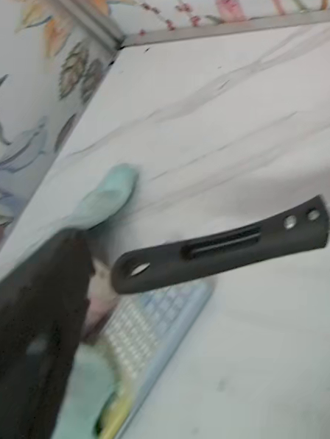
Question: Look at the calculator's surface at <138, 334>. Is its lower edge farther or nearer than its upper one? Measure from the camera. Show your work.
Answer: Normal (right, down, forward): x=-0.64, y=-0.40, z=-0.66
Result: nearer

